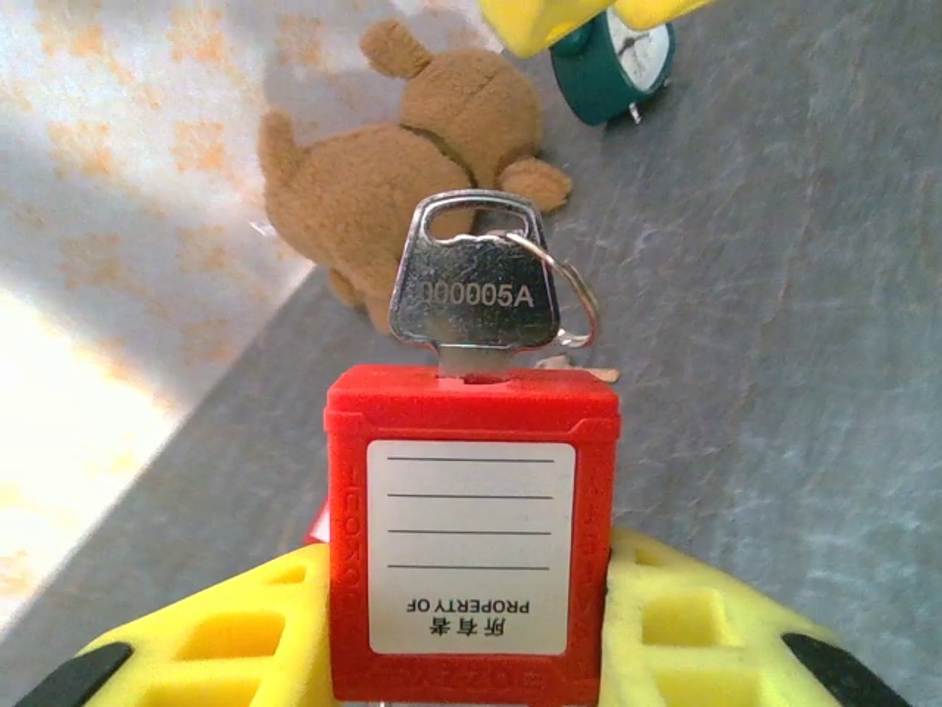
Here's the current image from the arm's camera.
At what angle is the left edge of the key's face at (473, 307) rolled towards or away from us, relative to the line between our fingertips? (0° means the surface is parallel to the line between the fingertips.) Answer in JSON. {"direction": "away", "degrees": 4}
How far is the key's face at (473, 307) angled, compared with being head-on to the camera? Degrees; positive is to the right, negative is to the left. -4
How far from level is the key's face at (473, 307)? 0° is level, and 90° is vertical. 51°.
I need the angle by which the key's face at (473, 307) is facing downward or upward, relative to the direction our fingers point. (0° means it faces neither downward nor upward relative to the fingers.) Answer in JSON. {"direction": "up", "degrees": 22}
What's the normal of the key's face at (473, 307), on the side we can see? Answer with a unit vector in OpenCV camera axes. [-0.08, 0.06, -1.00]
